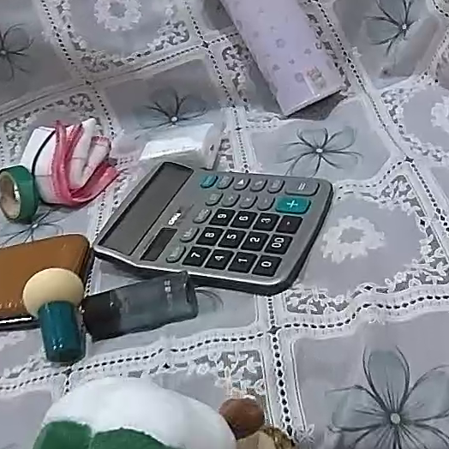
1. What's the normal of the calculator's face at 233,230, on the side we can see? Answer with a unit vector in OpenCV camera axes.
(-0.21, -0.78, -0.59)
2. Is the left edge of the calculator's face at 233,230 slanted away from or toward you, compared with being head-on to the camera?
Away from me.
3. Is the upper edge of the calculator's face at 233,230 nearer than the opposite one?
No.
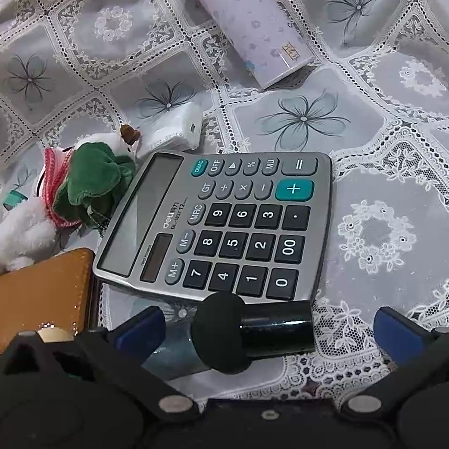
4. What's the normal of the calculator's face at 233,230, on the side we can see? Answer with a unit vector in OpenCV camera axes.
(-0.32, -0.57, -0.75)
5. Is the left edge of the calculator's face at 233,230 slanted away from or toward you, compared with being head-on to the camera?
Away from me.
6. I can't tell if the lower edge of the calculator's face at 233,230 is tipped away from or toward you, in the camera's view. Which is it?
Toward me.
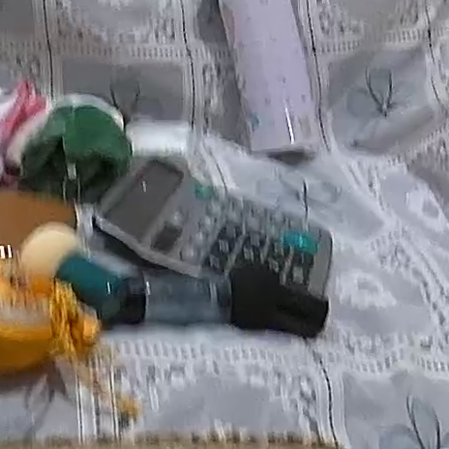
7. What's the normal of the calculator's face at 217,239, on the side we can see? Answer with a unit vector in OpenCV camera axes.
(0.25, -0.83, -0.49)
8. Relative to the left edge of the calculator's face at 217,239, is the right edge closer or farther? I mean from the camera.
Farther.
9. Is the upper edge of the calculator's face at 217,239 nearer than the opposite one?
No.
